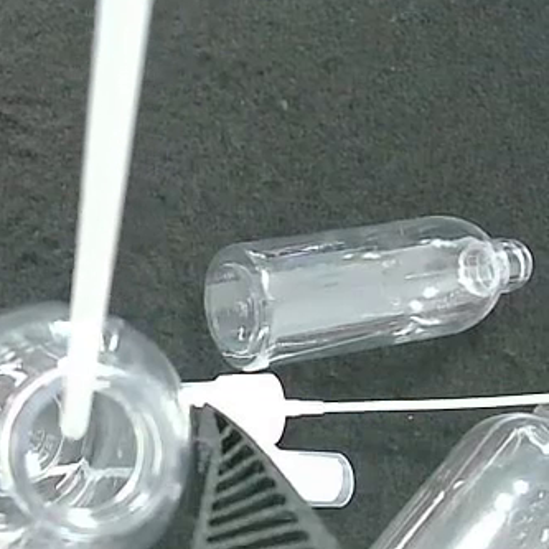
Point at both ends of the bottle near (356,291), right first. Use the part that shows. (530,257) and (207,319)
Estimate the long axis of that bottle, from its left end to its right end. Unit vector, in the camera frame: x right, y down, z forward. x=0.76, y=-0.13, z=0.64
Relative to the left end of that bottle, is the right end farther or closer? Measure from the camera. farther
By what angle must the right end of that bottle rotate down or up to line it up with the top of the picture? turn it 11° down
